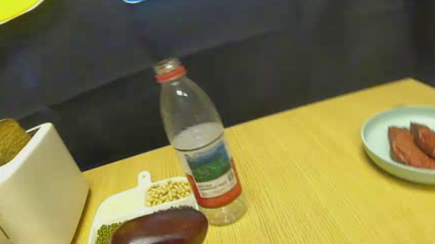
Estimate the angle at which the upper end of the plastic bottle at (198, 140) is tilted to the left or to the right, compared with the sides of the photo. 20 deg left
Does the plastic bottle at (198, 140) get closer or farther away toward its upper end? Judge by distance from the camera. closer
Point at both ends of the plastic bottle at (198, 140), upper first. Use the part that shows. (166, 59) and (226, 223)
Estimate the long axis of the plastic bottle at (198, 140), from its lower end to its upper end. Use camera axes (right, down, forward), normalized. (-0.27, -0.93, -0.25)
